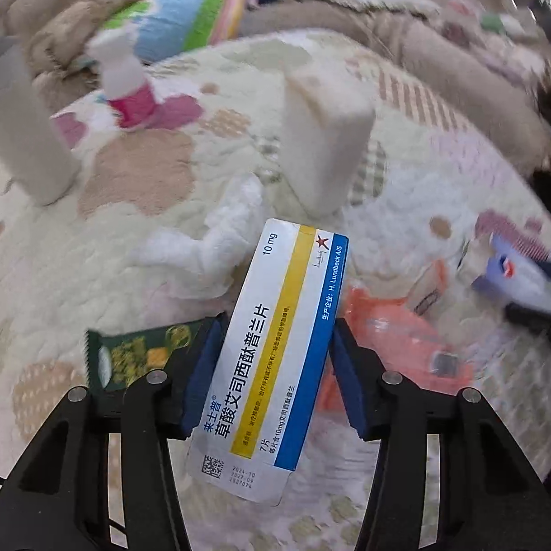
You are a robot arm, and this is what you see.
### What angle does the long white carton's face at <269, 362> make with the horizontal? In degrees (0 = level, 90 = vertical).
4°

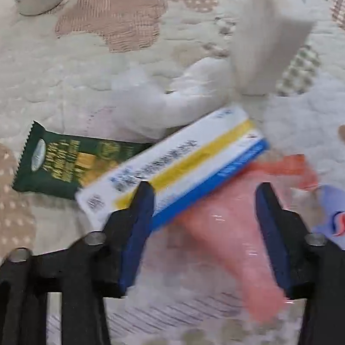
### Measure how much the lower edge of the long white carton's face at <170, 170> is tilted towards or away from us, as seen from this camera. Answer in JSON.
{"direction": "towards", "degrees": 18}

